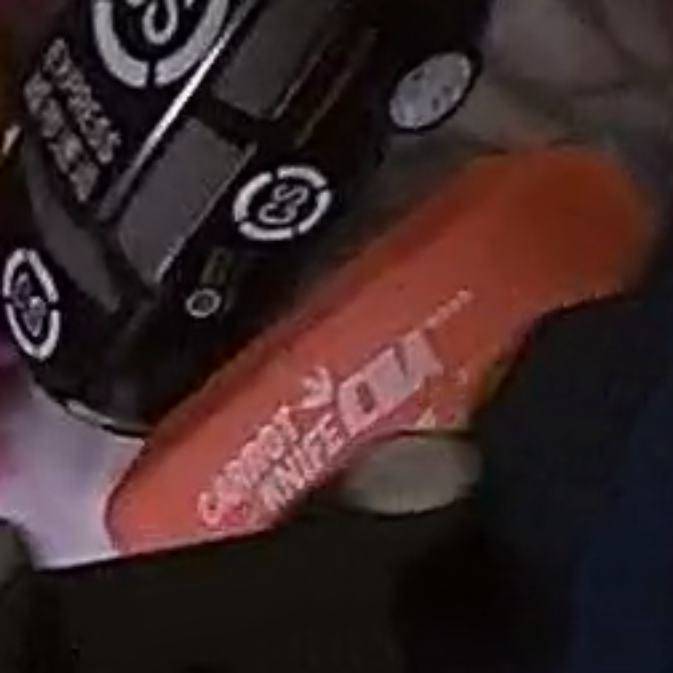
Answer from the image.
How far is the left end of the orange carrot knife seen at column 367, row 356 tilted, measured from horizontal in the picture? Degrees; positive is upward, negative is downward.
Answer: -37
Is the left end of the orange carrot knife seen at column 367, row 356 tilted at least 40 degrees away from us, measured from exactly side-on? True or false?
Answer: false
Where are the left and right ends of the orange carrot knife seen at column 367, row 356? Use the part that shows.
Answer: column 111, row 546 and column 628, row 162
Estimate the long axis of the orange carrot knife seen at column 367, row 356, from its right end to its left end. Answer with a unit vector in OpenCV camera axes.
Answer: [-0.70, 0.53, 0.48]
